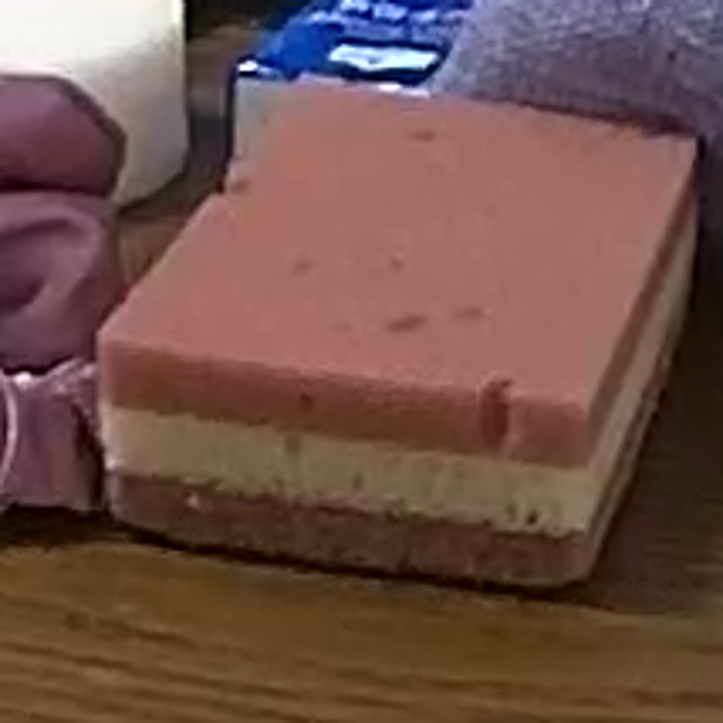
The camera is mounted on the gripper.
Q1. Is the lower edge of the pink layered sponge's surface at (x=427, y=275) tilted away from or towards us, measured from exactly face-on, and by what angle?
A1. Towards us by 62°

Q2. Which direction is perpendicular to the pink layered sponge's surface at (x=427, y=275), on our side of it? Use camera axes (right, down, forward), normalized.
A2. (0.00, -0.87, -0.50)

